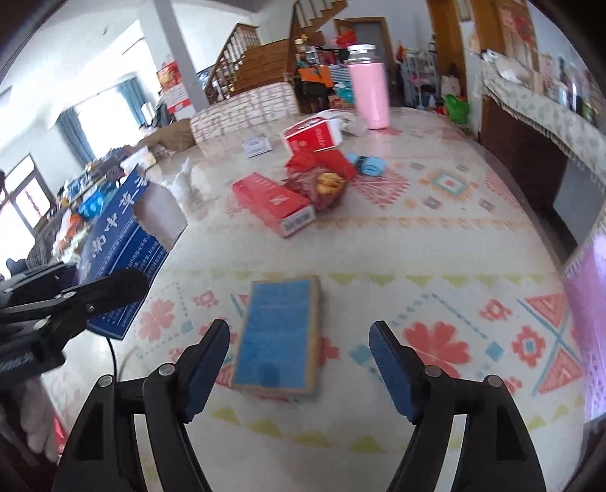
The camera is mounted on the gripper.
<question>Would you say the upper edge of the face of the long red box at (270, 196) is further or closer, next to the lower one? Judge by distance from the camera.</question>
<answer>further</answer>
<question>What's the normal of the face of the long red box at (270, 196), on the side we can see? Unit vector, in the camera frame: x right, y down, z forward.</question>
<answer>x=-0.26, y=-0.69, z=-0.68</answer>
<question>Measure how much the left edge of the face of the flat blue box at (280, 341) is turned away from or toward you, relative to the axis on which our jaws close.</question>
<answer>away by 13 degrees</answer>
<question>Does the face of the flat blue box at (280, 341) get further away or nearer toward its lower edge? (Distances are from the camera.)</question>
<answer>nearer</answer>
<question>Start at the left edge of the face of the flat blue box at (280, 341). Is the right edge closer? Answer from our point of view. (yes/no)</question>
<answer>yes</answer>
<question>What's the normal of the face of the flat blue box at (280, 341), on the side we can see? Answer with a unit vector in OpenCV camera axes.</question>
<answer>x=-0.20, y=-0.70, z=-0.69</answer>
